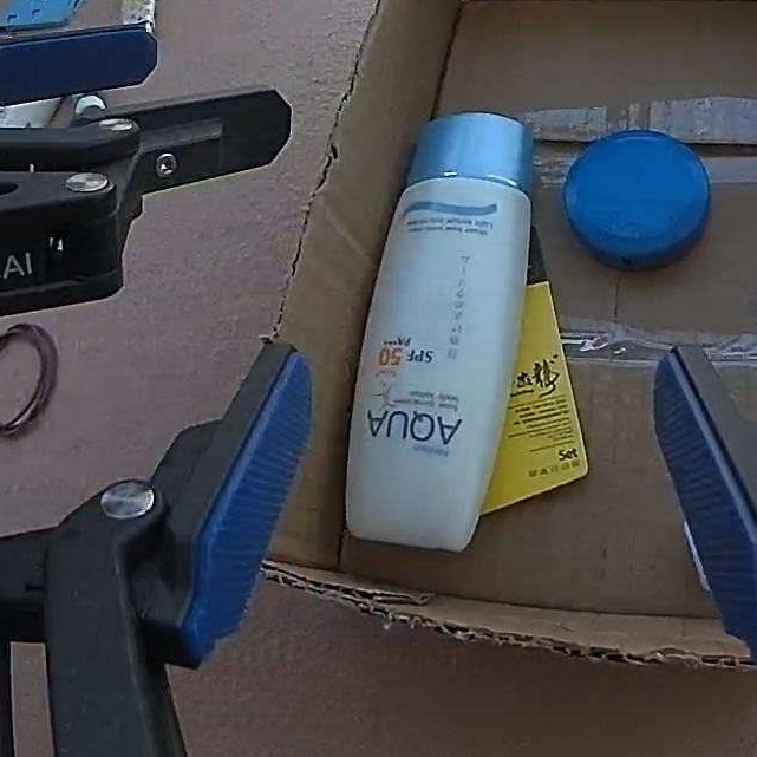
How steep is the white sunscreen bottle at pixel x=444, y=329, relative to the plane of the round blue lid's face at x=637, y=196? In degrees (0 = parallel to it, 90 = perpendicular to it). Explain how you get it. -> Ends: upper x=478, y=111; lower x=410, y=546
Axis, lower to upper (right, down, forward): (0.18, -0.95, 0.27)
Other normal: (-0.33, -0.29, -0.90)
Result: 1°.
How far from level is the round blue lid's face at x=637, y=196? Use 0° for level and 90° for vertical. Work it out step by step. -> Normal (right, down, forward): (-0.33, -0.29, -0.90)
Up: (-0.30, -0.31, -0.90)
Result: 2°.
